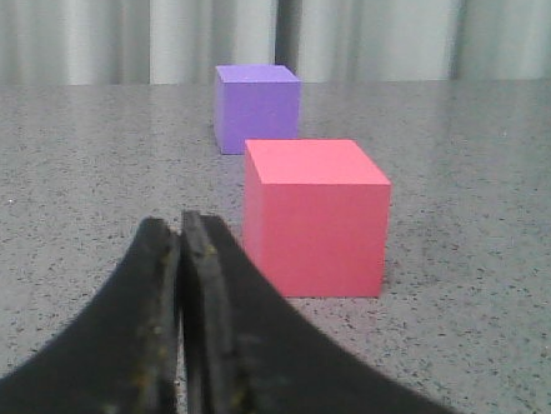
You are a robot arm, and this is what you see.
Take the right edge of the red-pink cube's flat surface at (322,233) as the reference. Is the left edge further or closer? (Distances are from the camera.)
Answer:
closer
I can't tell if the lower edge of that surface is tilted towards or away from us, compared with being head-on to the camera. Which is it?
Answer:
away from us
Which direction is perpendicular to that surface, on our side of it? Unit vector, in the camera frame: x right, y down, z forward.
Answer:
(0.13, 0.47, -0.87)
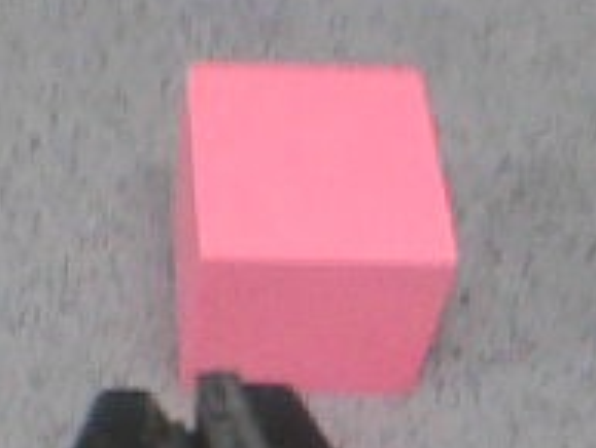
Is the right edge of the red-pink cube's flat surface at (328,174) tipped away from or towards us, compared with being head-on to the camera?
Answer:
away from us
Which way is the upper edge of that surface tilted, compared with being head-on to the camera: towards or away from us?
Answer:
away from us
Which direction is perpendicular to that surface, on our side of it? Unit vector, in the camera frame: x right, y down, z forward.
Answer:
(0.13, -0.61, -0.78)
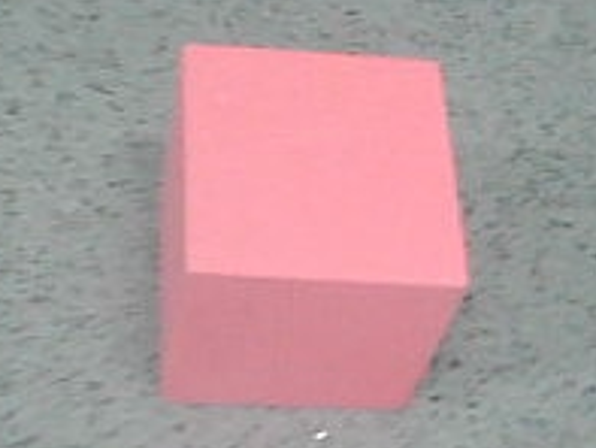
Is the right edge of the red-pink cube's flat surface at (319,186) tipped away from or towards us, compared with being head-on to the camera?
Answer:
away from us
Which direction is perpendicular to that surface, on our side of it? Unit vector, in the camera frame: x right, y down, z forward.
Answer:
(0.16, -0.54, -0.82)
